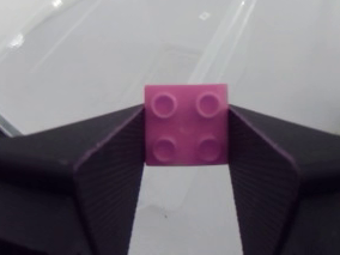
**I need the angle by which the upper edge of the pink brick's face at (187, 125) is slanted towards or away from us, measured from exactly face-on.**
towards us by 3°

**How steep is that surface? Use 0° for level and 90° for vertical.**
33°

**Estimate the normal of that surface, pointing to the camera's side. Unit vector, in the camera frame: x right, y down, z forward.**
x=-0.05, y=0.07, z=-1.00

